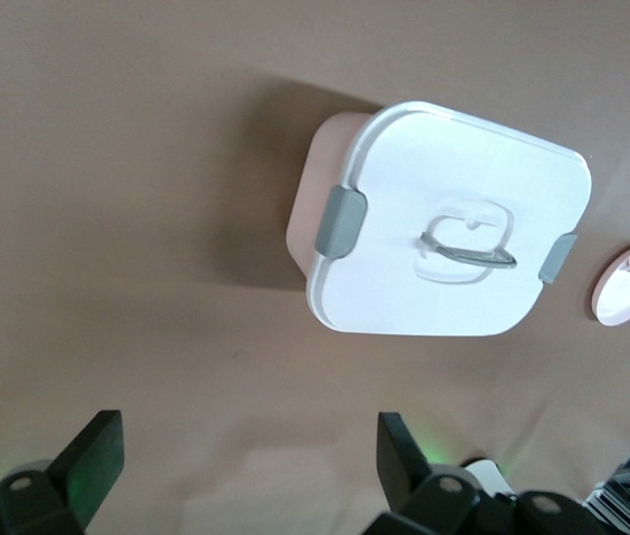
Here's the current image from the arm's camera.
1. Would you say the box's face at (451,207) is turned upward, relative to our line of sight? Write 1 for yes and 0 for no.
0
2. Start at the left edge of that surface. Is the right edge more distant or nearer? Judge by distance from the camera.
More distant.
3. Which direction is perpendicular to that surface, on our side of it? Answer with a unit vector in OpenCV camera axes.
x=0.41, y=0.44, z=-0.80
